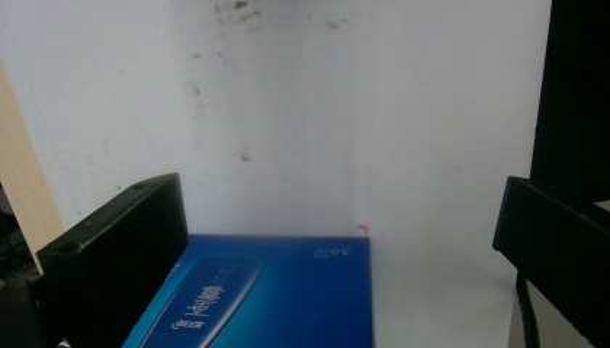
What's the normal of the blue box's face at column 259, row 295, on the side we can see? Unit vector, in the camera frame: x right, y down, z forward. x=-0.07, y=-0.95, z=-0.31
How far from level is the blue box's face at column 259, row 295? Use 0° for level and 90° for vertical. 90 degrees
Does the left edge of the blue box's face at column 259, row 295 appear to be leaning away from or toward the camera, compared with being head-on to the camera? away
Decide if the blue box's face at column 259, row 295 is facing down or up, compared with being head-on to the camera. up
